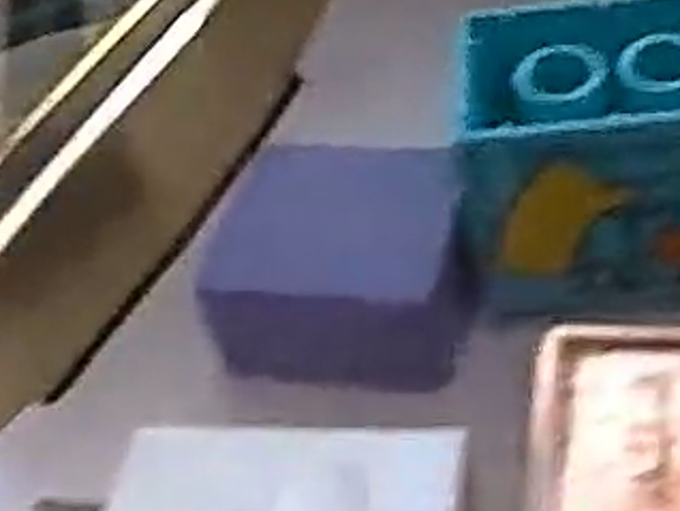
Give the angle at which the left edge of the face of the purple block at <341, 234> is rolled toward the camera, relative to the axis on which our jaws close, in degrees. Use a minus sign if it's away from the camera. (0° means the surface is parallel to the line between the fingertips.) -10
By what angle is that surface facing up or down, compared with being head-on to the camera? 46 degrees up
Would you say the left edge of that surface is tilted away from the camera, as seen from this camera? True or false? true
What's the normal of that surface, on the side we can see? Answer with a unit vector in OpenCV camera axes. x=-0.17, y=-0.70, z=-0.70
